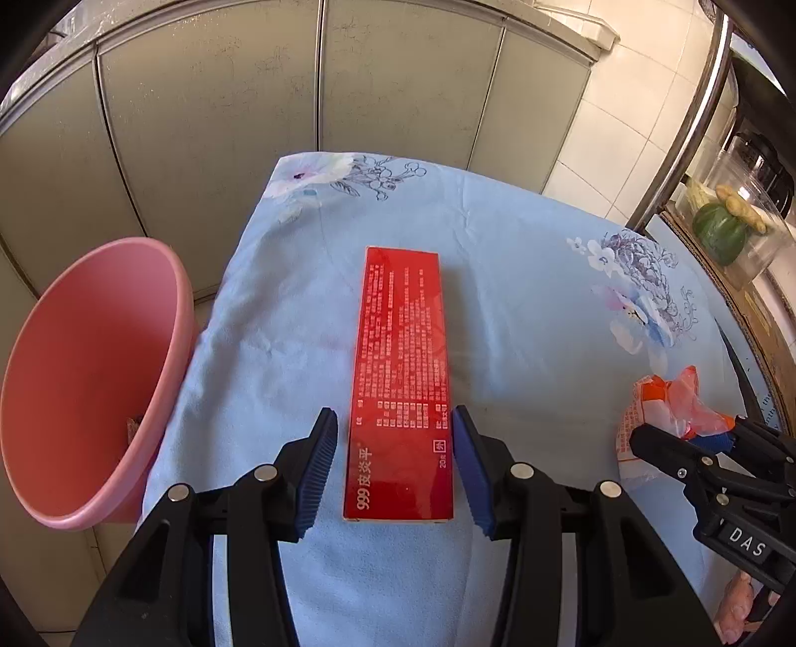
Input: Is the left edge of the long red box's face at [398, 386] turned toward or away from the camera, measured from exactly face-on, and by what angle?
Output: Toward by 7°.
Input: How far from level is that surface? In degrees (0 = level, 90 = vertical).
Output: 2°.
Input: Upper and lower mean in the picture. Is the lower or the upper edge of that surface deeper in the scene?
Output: Upper.
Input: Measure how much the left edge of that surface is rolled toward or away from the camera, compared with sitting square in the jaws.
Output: Toward by 5°.
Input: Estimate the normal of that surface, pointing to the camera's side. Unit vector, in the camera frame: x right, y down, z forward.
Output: x=0.11, y=-0.55, z=-0.83
